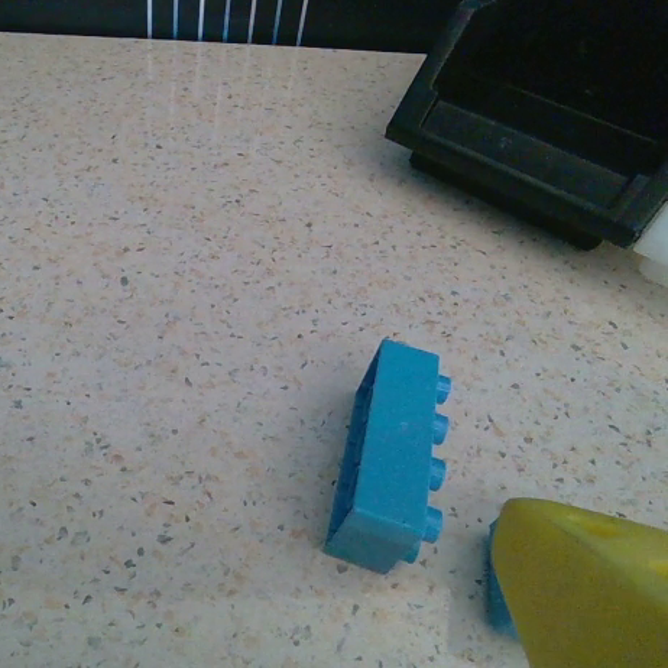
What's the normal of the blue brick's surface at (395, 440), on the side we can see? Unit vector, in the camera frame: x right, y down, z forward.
[0.21, -0.64, -0.74]
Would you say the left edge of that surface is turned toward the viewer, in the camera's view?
Yes.
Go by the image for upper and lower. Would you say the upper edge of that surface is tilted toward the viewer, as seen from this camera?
No.
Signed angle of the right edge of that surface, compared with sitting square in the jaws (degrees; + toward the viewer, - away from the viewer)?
-3
